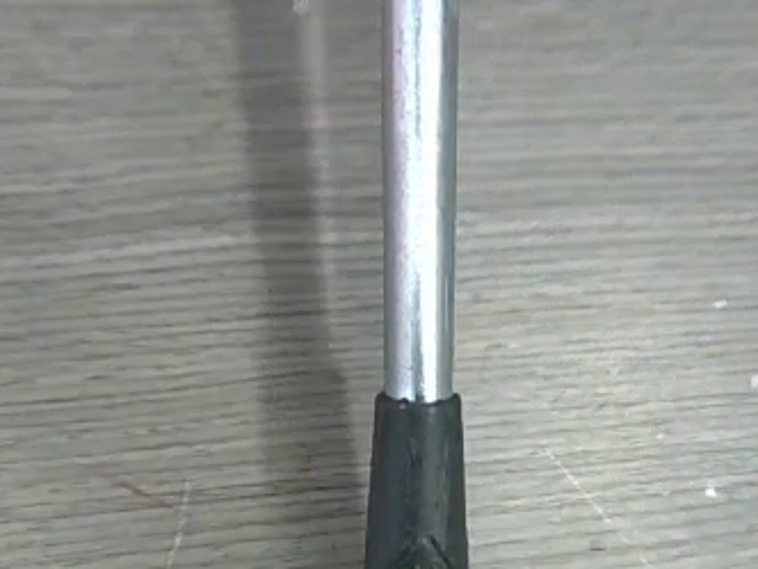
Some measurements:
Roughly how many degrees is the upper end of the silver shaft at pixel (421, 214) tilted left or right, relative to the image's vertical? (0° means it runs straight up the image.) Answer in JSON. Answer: {"direction": "right", "degrees": 2}
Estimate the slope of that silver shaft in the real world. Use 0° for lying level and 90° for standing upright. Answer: 7°.
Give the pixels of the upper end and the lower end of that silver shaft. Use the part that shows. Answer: (427, 0) and (416, 400)
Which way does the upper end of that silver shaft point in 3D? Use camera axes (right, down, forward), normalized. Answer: [0.02, -0.99, -0.12]
